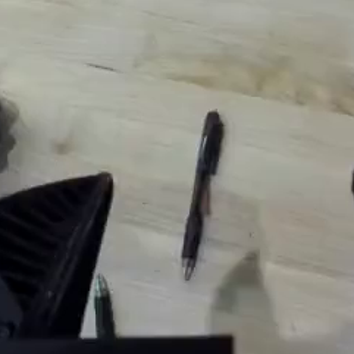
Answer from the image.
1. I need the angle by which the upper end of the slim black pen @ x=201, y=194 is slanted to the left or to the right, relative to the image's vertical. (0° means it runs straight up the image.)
Right by 11°
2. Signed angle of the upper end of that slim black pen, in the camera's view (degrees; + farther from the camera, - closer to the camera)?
12
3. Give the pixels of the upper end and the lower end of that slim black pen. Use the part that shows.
x=216, y=112 and x=185, y=279
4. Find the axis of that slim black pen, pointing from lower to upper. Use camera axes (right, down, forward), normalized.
[0.19, -0.96, 0.22]
